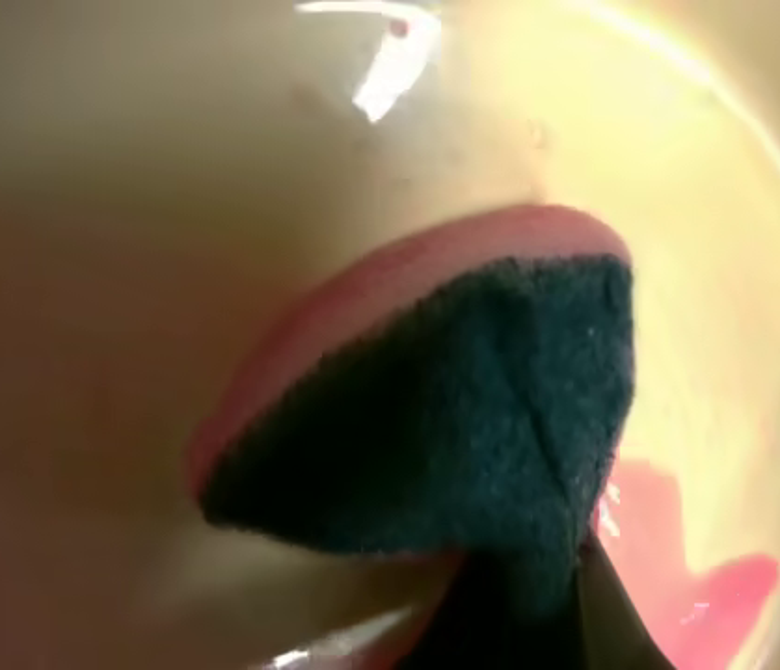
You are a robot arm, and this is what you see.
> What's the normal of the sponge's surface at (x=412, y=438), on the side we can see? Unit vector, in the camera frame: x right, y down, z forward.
x=-0.10, y=0.19, z=-0.98
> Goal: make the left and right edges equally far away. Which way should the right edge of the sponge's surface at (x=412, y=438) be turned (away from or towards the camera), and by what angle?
turn it away from the camera by 4 degrees
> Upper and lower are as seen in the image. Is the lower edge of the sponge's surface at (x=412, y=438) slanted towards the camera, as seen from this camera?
nope
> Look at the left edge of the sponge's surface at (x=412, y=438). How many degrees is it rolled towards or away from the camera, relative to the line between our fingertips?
towards the camera by 7 degrees
